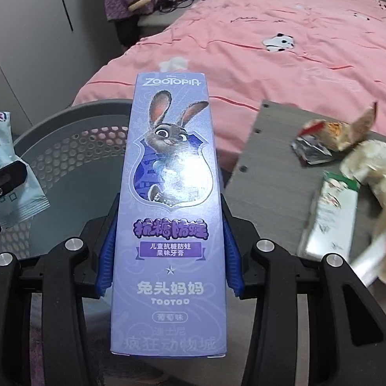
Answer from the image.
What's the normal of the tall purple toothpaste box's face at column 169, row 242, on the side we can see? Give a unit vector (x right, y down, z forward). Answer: [0.08, -0.42, -0.90]
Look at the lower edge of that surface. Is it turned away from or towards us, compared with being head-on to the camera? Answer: towards
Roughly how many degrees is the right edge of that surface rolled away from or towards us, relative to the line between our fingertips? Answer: 0°
